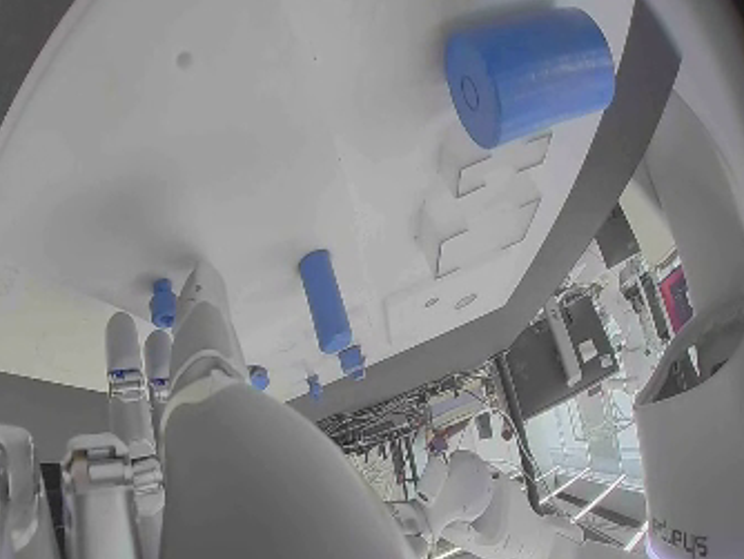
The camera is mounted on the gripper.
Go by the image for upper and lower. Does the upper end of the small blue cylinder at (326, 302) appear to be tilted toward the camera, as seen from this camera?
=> No.
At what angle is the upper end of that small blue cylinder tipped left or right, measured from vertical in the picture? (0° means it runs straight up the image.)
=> 16° left.
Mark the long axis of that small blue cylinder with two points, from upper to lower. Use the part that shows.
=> (311, 253) and (339, 351)
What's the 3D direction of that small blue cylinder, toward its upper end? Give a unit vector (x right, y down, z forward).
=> (-0.36, -0.79, 0.49)
